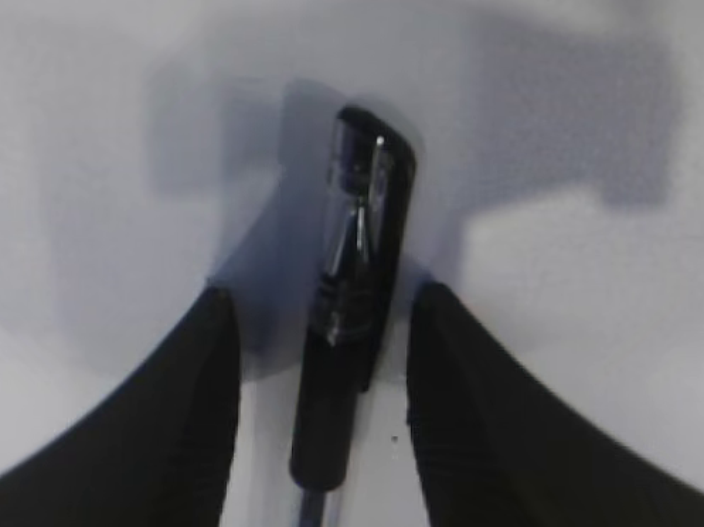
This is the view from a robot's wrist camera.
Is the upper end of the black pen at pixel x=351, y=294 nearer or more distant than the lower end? Nearer.
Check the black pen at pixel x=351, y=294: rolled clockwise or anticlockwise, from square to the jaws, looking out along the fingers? Clockwise.
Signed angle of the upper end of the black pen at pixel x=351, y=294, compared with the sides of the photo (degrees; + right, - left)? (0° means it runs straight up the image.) 13
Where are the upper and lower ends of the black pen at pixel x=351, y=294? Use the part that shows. x=392, y=113 and x=305, y=496
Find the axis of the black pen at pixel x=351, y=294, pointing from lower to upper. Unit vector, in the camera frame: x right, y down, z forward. (0.20, -0.87, -0.45)
